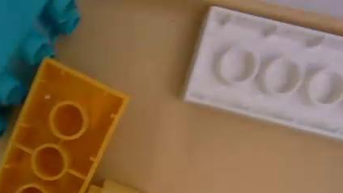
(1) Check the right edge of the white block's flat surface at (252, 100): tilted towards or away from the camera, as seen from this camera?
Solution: Away
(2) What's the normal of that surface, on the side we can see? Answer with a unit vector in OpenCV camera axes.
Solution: (0.13, -0.12, -0.98)
